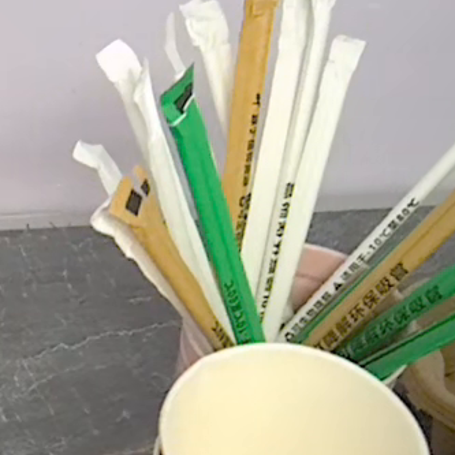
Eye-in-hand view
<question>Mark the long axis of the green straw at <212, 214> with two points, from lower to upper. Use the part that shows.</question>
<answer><251, 344> and <171, 77></answer>
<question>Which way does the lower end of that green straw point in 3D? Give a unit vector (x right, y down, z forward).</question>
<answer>[0.26, 0.75, 0.61]</answer>
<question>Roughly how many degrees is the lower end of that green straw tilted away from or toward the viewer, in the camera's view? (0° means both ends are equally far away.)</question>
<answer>Away by 37 deg.</answer>
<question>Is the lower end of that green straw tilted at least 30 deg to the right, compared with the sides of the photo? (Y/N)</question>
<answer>N</answer>
